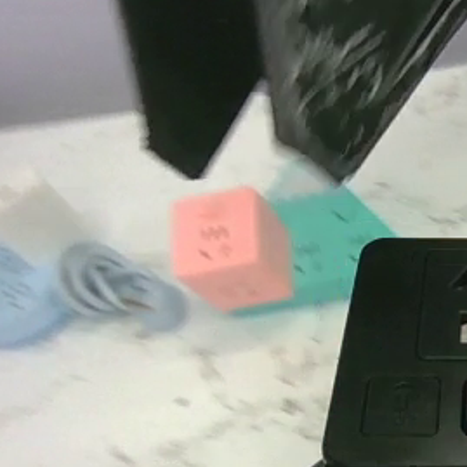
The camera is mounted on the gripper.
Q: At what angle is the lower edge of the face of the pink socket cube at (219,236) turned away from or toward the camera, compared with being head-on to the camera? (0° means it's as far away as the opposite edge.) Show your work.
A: Normal (right, down, forward): (-0.42, -0.47, -0.78)
Result: toward by 31 degrees
